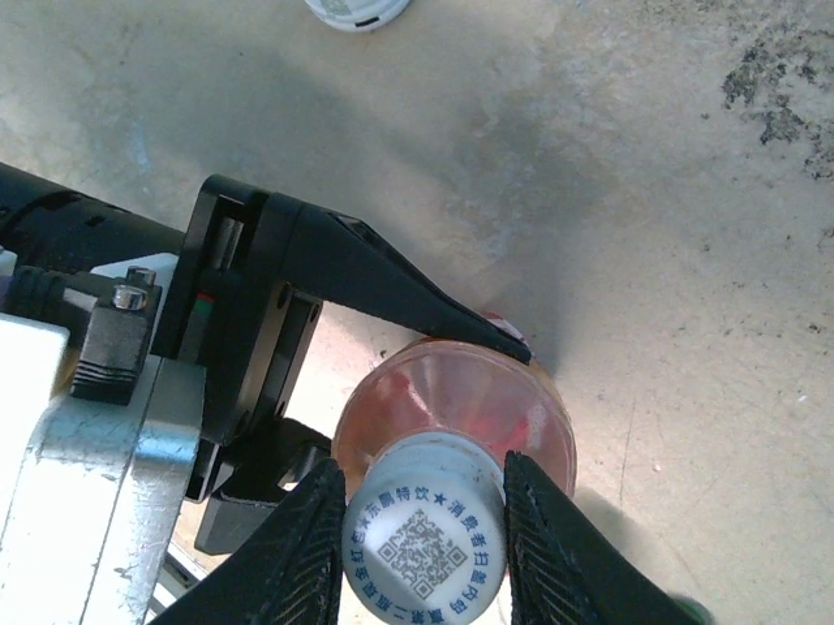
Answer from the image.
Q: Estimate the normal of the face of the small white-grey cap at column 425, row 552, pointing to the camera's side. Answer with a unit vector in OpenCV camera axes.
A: x=-0.10, y=0.01, z=-1.00
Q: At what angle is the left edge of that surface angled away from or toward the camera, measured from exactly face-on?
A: 5° away from the camera
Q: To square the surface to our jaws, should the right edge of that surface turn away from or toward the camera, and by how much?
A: turn it 4° away from the camera
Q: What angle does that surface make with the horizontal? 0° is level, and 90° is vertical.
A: 5°
